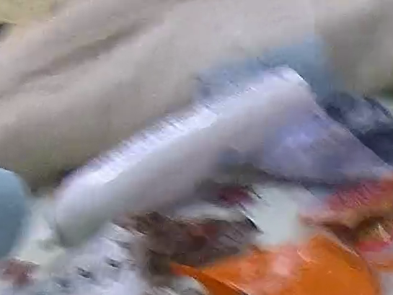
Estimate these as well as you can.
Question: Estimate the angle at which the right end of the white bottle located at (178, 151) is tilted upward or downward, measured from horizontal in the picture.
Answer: 28° up

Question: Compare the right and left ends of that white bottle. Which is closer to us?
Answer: left

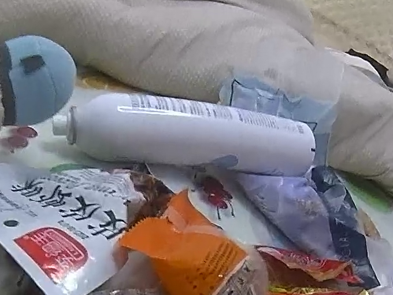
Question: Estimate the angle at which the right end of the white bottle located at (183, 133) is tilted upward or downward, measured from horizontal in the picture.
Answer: 7° down

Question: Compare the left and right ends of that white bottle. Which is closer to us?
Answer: left

